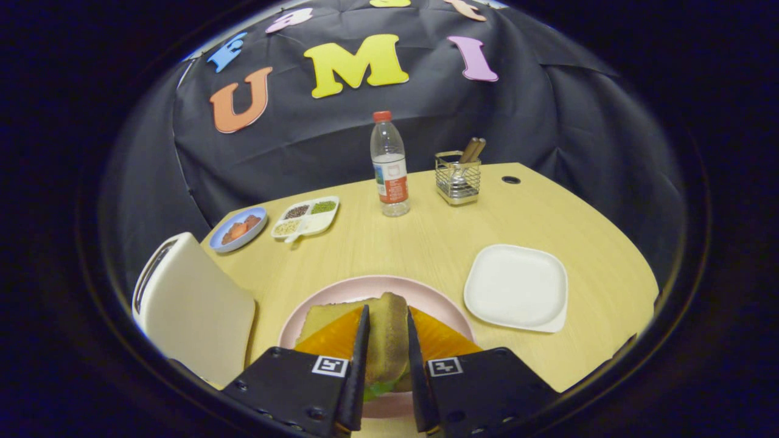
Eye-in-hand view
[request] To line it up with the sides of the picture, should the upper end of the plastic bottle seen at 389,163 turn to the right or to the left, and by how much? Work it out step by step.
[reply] Ends: upper 382,111; lower 395,216
Result: turn it right by 7 degrees
